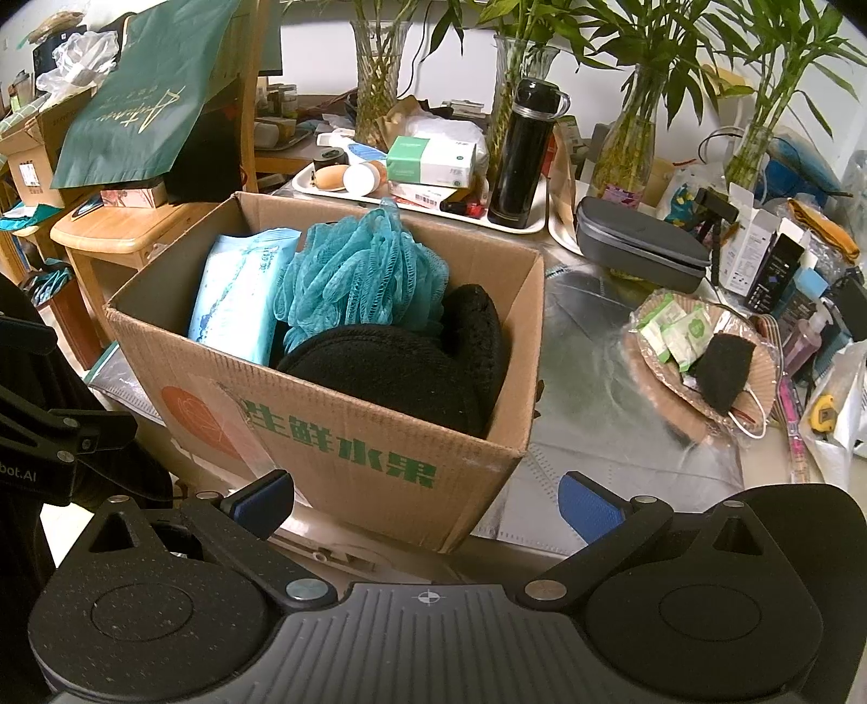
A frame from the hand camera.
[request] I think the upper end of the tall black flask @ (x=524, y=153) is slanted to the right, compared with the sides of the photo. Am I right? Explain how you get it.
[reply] Ends: upper (x=545, y=81); lower (x=502, y=225)
Result: Yes
